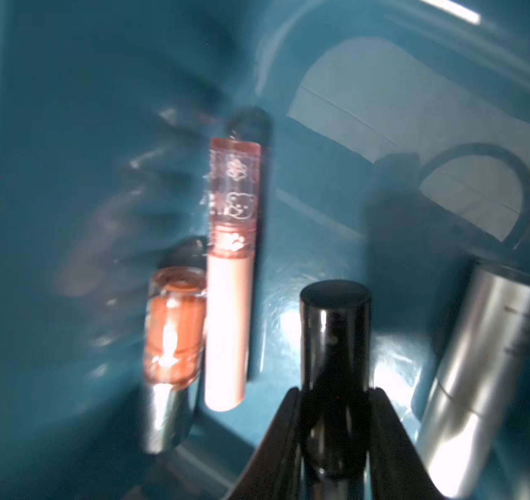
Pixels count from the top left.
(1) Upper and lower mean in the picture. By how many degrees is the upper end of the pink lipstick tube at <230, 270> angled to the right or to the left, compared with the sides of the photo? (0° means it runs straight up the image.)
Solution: to the right by 2 degrees
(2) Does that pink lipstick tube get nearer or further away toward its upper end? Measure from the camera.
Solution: nearer
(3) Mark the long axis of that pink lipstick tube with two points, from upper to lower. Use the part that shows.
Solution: <235, 139> and <224, 410>
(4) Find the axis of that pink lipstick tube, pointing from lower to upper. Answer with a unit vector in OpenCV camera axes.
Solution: [0.07, -0.95, -0.30]
